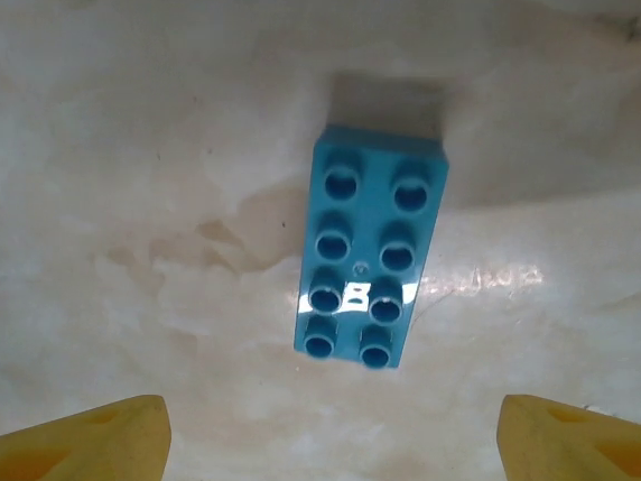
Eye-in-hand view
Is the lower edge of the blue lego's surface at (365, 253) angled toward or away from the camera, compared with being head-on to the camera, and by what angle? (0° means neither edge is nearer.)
away by 28 deg
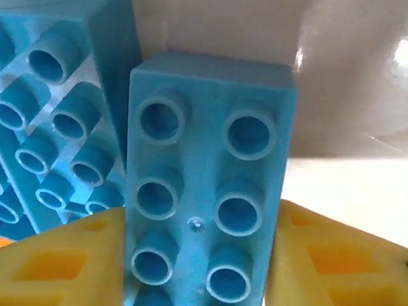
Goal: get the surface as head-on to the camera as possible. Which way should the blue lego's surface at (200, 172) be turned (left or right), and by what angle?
turn it right by 13 deg
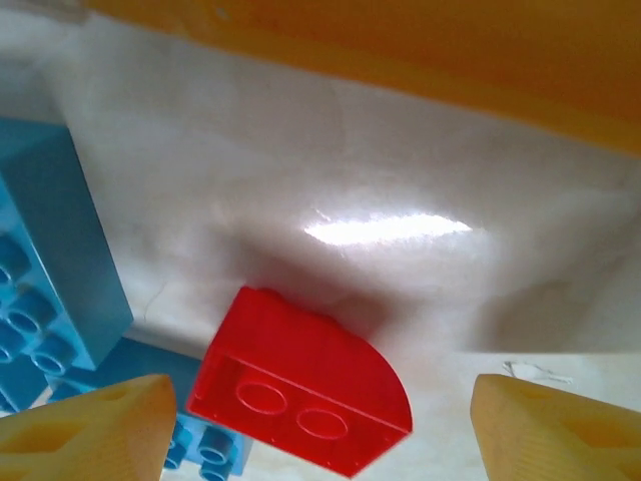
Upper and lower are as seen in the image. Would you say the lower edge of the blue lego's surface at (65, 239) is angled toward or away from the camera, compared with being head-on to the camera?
away
